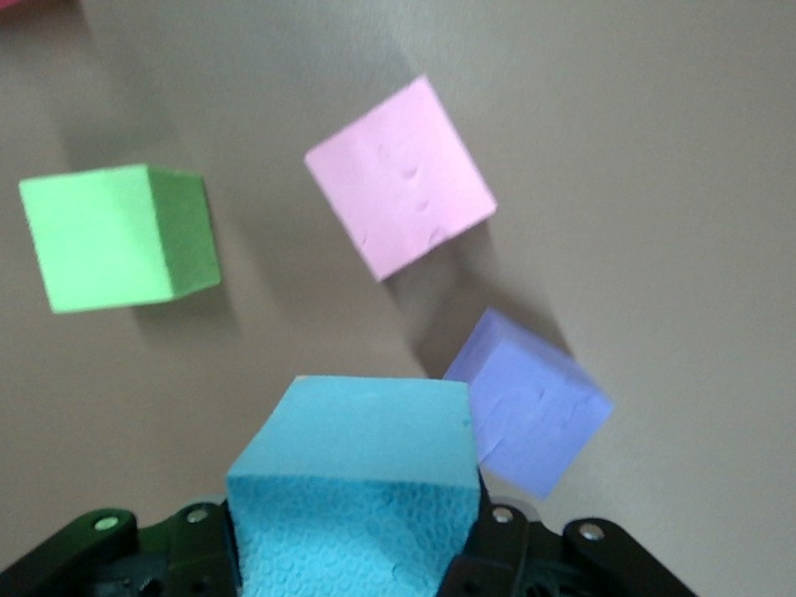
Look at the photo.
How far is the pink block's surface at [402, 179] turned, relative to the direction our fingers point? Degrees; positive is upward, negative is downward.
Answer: -8
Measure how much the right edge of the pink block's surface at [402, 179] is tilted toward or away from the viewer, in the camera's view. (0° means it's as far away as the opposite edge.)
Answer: 3 degrees toward
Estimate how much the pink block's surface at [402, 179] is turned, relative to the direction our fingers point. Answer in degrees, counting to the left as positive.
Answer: 3
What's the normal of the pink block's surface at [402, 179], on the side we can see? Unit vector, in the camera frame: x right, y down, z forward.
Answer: [-0.06, 0.21, -0.98]
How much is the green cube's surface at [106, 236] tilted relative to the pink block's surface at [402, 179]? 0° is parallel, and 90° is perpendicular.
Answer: 2 degrees
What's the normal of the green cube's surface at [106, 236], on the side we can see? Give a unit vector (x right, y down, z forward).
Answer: [-0.04, 0.19, -0.98]
